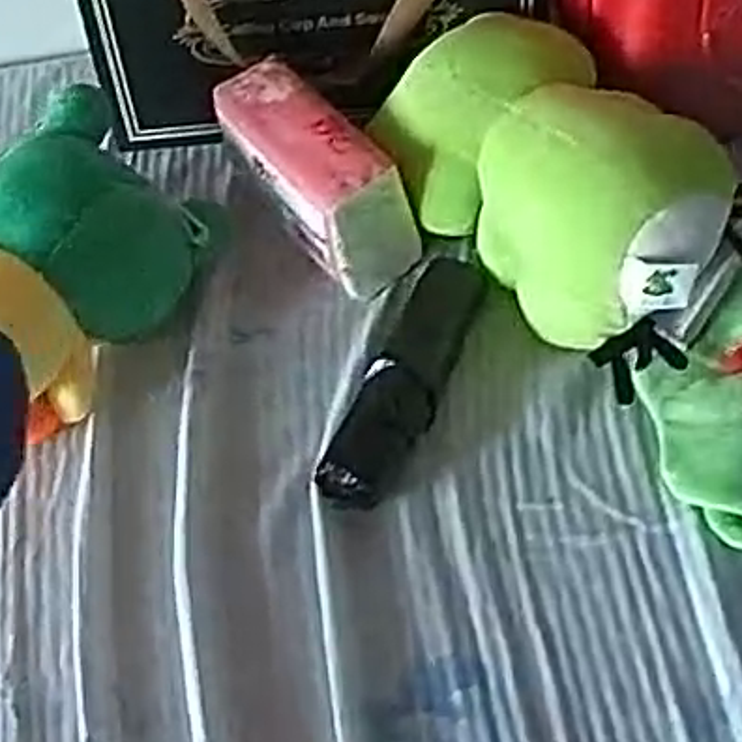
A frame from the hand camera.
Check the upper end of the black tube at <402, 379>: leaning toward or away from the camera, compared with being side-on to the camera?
Away from the camera

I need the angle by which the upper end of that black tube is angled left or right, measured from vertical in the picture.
25° right

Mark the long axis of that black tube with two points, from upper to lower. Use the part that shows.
<463, 247> and <339, 511>

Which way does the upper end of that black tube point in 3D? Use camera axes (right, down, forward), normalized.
[0.37, -0.75, 0.54]

